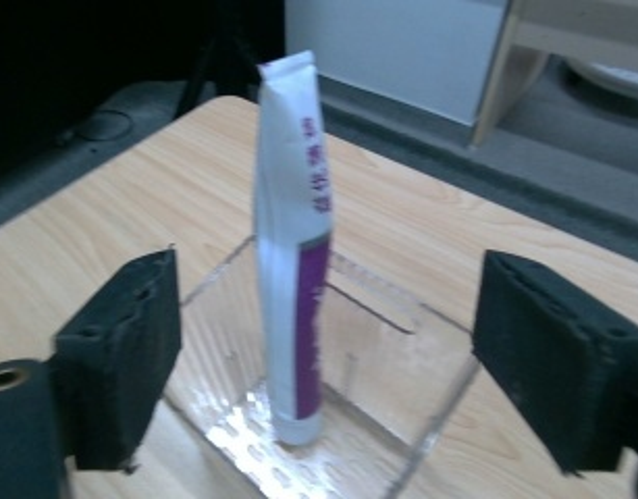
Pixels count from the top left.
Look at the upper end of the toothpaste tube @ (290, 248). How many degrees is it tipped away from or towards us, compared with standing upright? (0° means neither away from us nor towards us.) Away from us by 17°
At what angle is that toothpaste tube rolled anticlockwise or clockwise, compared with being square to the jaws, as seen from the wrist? Anticlockwise by 1°
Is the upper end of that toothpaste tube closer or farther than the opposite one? Closer
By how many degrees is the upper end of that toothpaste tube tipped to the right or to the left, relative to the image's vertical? To the left by 1°
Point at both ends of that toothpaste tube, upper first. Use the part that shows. (286, 53) and (294, 443)
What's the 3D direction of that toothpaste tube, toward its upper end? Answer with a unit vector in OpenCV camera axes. x=0.02, y=-0.86, z=-0.51
